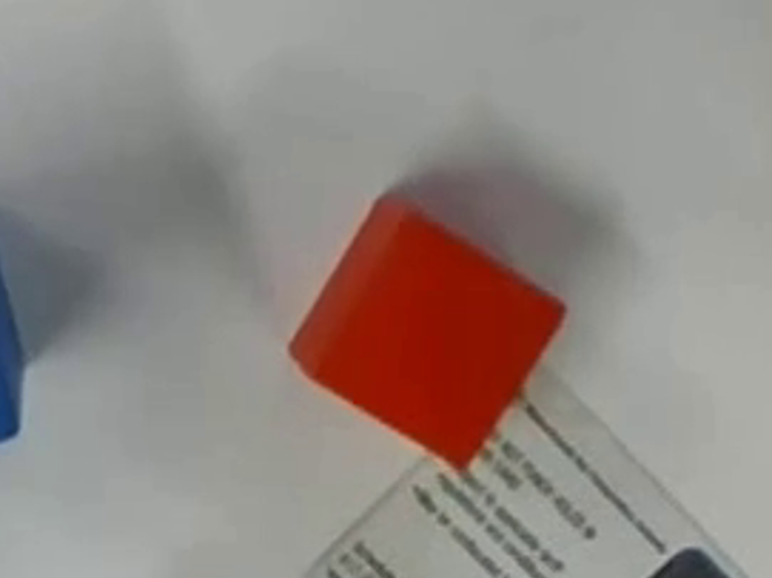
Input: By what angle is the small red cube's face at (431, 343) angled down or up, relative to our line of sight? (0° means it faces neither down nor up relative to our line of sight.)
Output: Down by 9°.
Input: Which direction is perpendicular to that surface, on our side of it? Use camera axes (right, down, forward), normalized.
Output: x=0.10, y=0.13, z=-0.99
